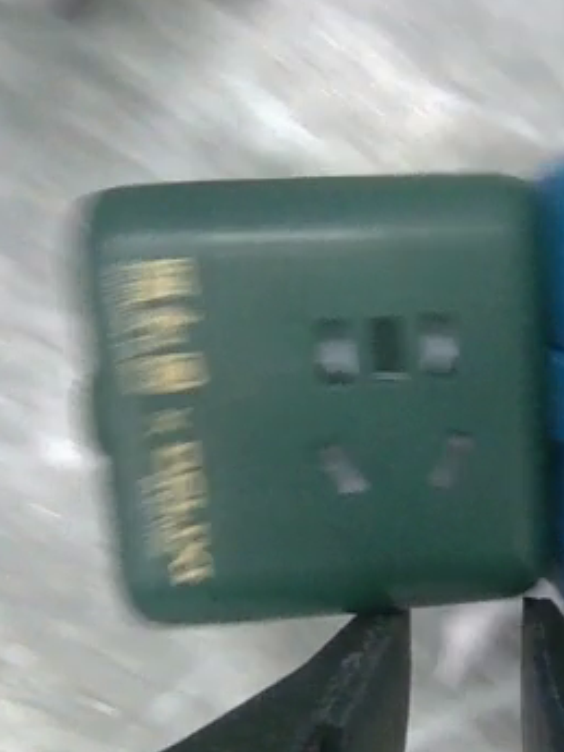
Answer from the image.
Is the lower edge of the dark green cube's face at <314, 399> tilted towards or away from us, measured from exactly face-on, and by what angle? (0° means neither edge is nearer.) Away by 7°
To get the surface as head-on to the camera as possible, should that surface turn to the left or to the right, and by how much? Turn it right by 6°
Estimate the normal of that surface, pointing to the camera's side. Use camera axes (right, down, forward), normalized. x=-0.14, y=0.10, z=-0.99
